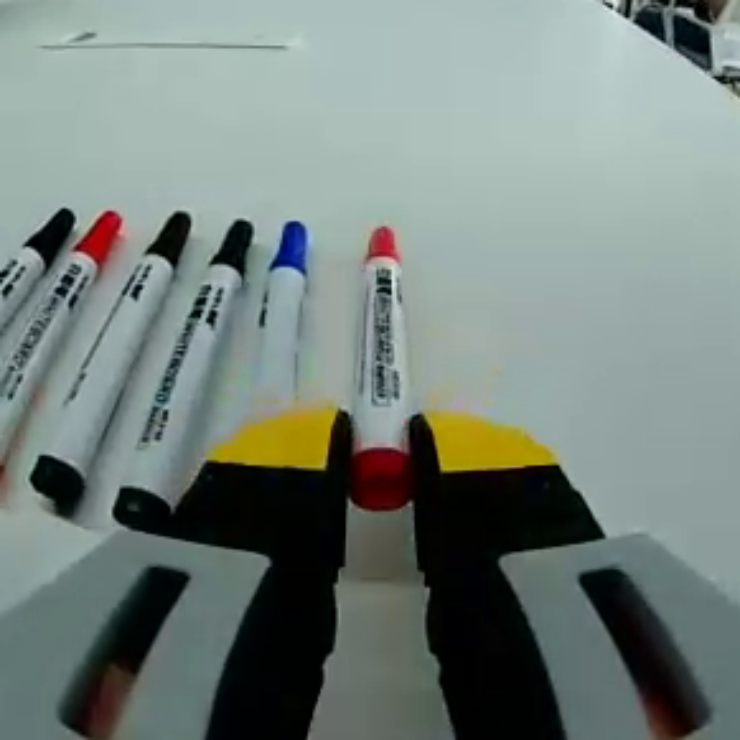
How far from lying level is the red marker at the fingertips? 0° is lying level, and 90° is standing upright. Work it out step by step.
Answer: Ends: upper 382,227; lower 383,512
Axis, lower to upper (right, down, forward): (0.02, -0.58, 0.81)
Up: (0.04, -0.64, -0.77)
Result: 14 degrees
